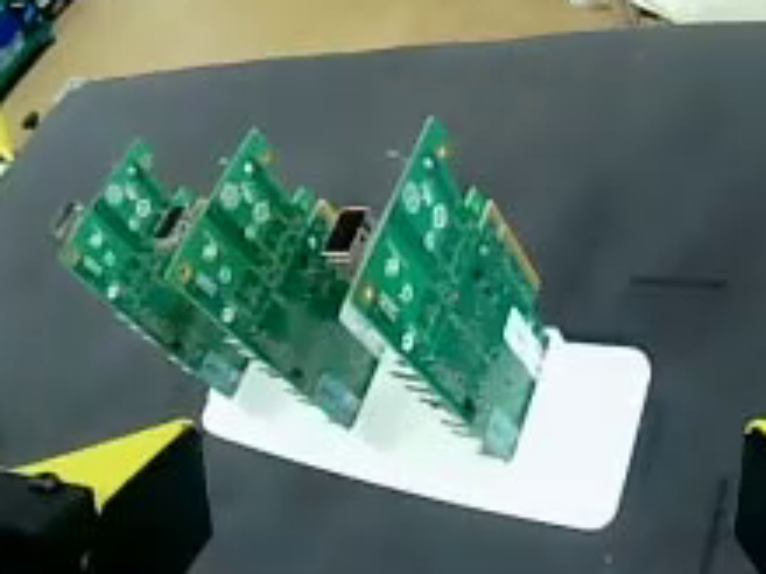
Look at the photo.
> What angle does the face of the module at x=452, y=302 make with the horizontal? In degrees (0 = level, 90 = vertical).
89°.
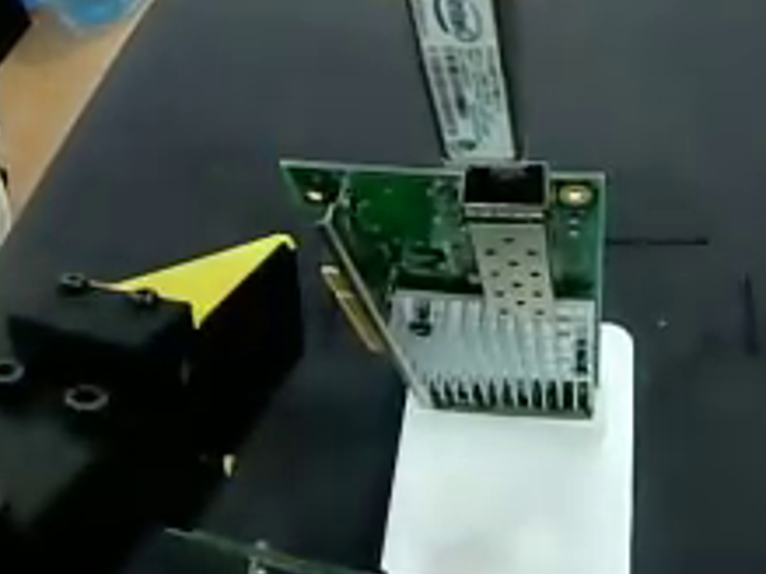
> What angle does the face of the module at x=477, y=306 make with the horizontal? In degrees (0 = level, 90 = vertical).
89°.
